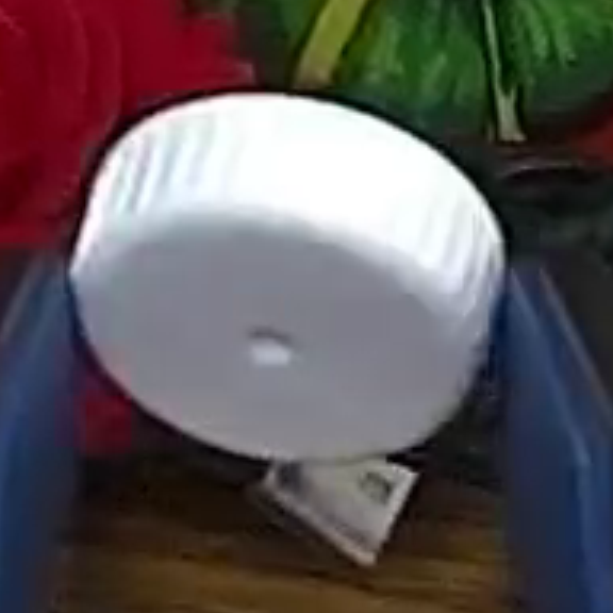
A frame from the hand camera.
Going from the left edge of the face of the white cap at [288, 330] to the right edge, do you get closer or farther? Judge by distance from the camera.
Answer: Closer.
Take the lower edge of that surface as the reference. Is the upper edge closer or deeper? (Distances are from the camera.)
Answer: Closer.
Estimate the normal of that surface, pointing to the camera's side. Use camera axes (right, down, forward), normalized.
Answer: x=-0.14, y=0.64, z=-0.76
